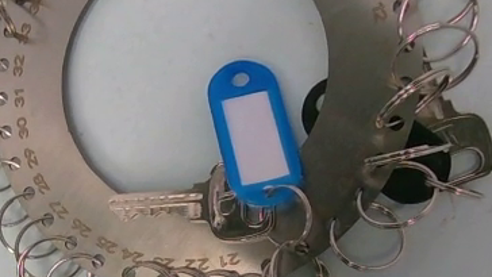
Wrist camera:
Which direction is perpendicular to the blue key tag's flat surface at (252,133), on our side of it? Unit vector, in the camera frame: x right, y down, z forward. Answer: [-0.09, -0.38, -0.92]
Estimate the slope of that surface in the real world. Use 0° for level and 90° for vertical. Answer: 8 degrees
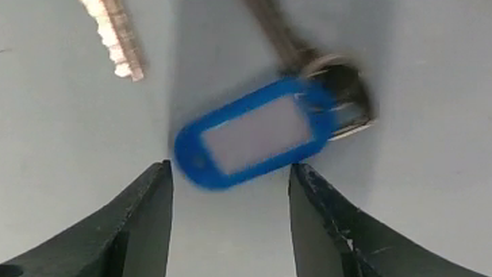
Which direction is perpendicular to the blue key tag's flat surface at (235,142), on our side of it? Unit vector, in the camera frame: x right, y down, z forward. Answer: [-0.14, 0.46, -0.88]
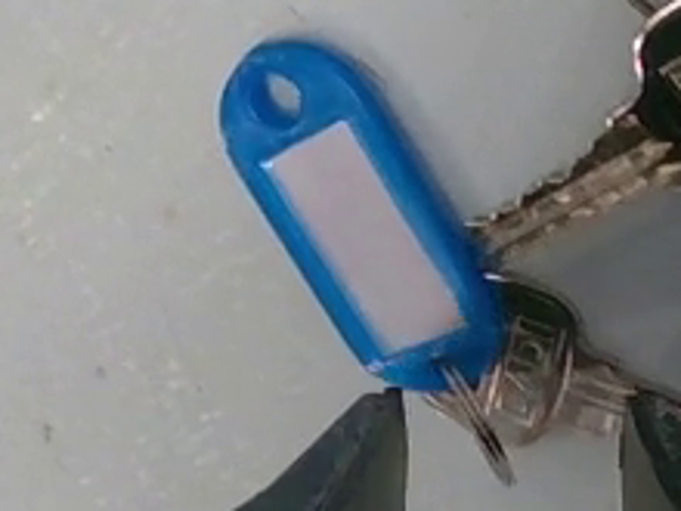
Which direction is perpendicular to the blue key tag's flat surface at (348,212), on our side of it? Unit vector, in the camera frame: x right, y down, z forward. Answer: [-0.40, 0.45, -0.80]
